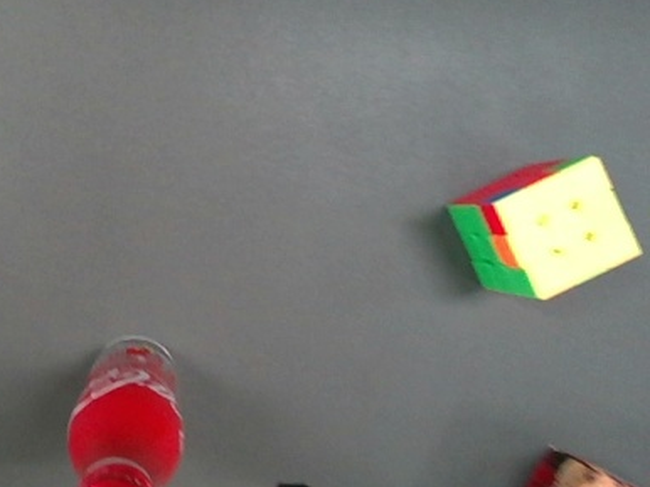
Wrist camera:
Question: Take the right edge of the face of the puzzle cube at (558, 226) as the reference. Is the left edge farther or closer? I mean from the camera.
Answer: closer

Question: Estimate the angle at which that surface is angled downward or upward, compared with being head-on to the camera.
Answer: 0°

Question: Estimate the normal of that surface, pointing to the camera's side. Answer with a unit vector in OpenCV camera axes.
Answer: [0.25, 0.02, -0.97]

